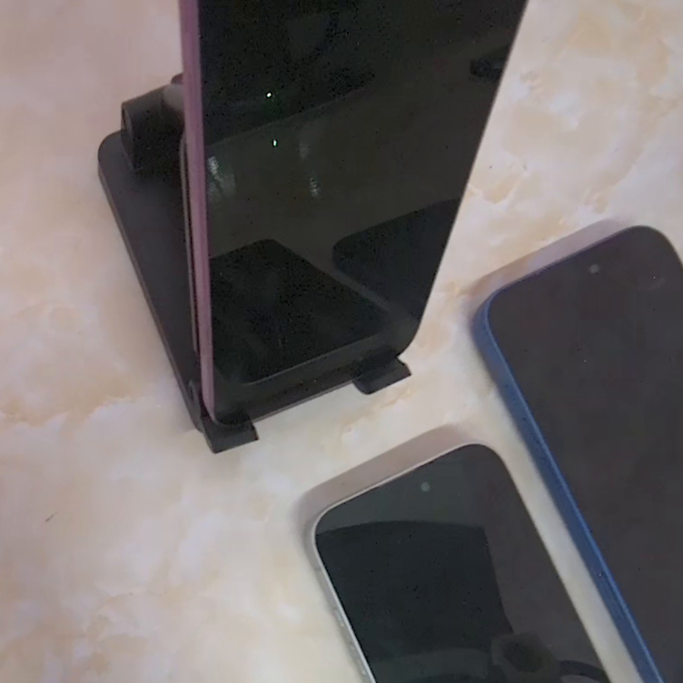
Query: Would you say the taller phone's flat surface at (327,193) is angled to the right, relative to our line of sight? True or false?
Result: true
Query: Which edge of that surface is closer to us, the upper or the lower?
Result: upper
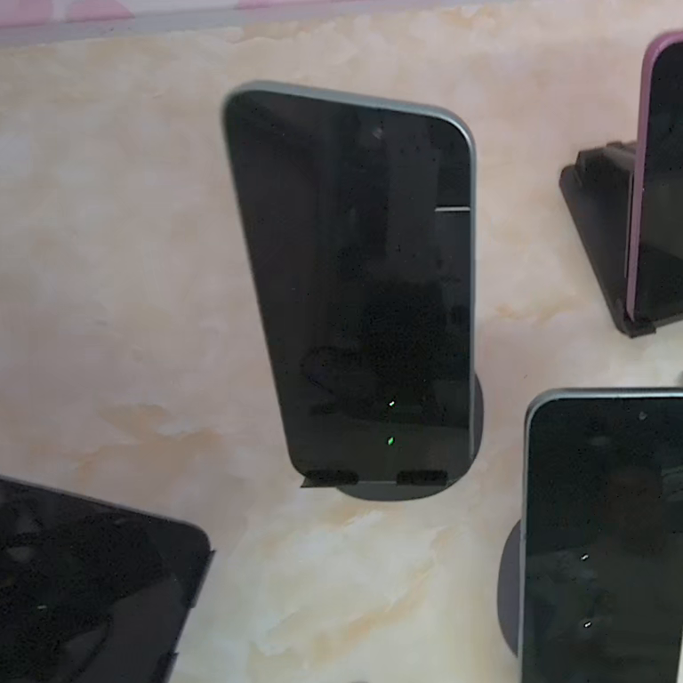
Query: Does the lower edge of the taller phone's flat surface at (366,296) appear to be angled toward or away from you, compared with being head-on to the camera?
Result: away
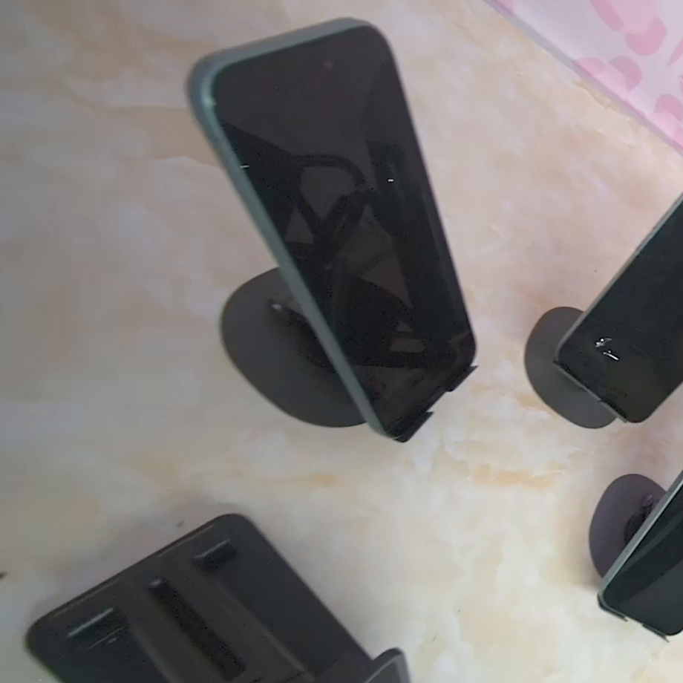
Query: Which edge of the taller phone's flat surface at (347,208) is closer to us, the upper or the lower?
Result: upper
